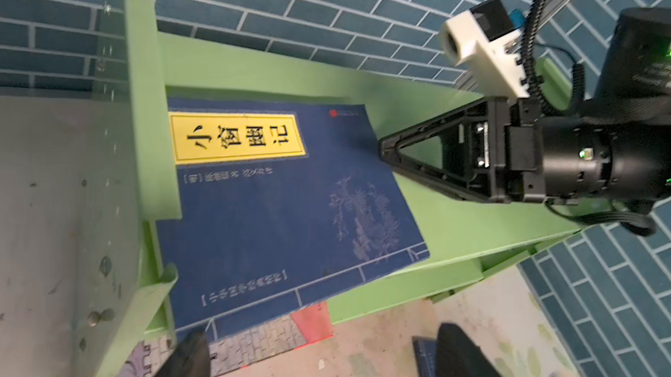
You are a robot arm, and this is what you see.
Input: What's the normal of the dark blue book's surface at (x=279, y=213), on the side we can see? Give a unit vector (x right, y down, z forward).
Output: (0.55, -0.43, -0.72)
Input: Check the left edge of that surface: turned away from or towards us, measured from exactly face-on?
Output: Towards us
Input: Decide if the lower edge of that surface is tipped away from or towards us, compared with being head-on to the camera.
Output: Towards us
